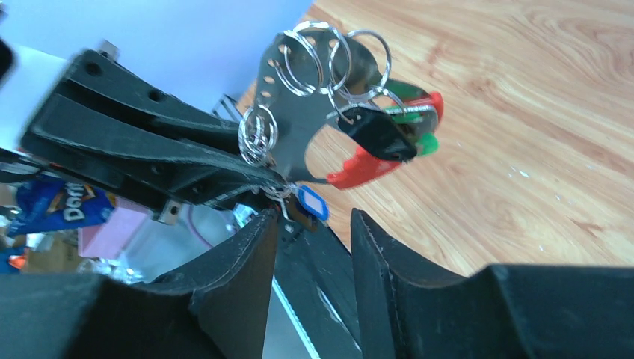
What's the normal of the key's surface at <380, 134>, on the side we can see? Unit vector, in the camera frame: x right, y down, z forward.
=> [-0.03, 0.86, -0.51]
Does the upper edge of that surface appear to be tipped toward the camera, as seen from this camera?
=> Yes
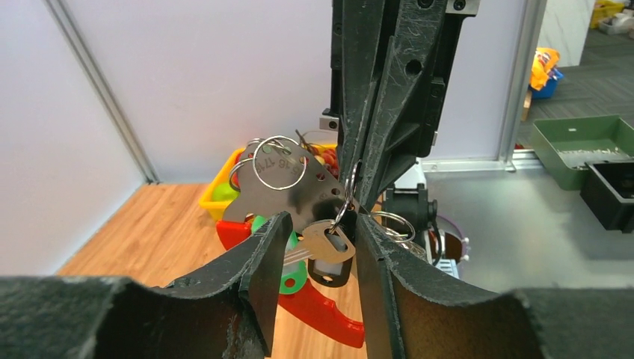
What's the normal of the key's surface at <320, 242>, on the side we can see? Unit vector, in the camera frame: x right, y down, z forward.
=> [-0.24, 0.40, -0.88]
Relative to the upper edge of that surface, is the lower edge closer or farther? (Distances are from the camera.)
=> Farther
